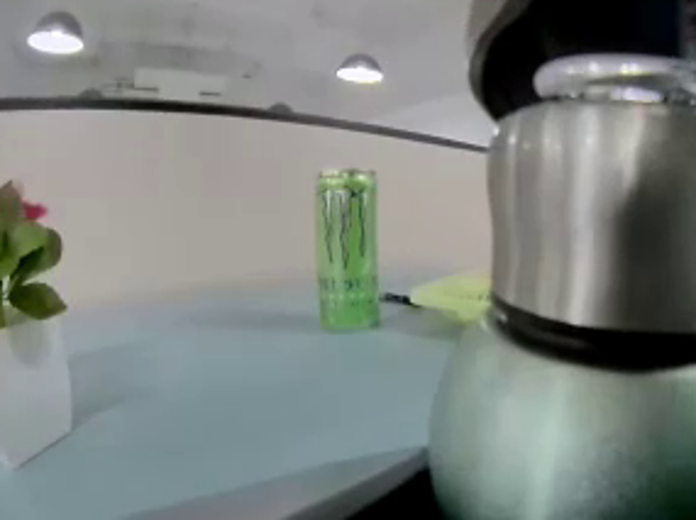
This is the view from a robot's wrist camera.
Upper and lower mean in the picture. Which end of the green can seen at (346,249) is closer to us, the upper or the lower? the upper end
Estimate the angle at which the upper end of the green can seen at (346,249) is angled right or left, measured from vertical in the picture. 2° left
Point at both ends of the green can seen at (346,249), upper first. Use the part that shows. (345,169) and (352,329)
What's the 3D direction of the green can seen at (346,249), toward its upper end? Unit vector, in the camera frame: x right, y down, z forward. (-0.05, -0.98, -0.17)
